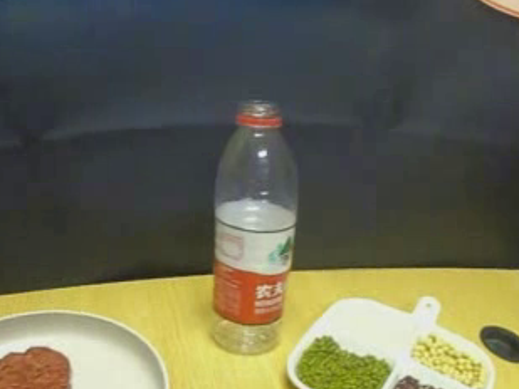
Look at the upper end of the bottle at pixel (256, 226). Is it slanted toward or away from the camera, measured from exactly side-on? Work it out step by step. Ends: upper (260, 100); lower (243, 353)
Axis, lower to upper (right, down, forward): (0.08, -0.98, -0.16)
Result: Toward.
